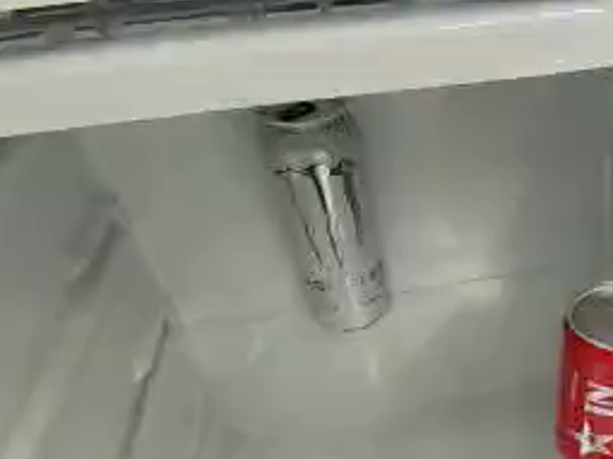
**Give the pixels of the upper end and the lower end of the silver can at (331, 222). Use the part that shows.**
(301, 102) and (357, 329)

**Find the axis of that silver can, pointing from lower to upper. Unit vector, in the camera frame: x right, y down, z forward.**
x=-0.20, y=-0.85, z=-0.49

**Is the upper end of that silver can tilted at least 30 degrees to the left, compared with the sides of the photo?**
no

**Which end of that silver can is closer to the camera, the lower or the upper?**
upper

